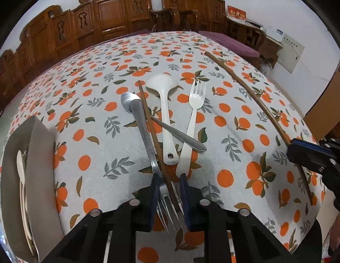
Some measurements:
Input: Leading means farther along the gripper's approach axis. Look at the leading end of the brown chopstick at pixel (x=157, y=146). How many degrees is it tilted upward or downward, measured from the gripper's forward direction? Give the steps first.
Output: Ends: upper (x=138, y=80); lower (x=178, y=212)
Axis, lower to upper (right, down, forward): (-0.30, -0.79, 0.53)
Fingers: (-0.01, -0.16, 0.99)
Result: Up by 47 degrees
